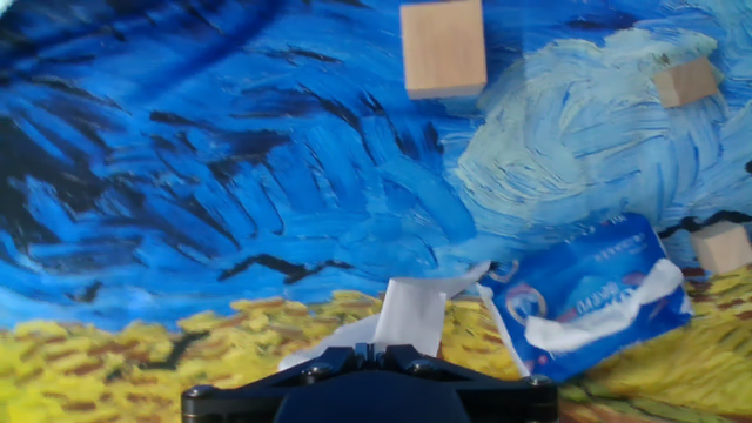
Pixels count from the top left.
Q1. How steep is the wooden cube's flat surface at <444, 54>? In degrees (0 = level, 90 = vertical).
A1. 1°

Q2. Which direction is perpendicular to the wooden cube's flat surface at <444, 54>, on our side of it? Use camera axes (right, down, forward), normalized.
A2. (-0.08, 0.09, -0.99)

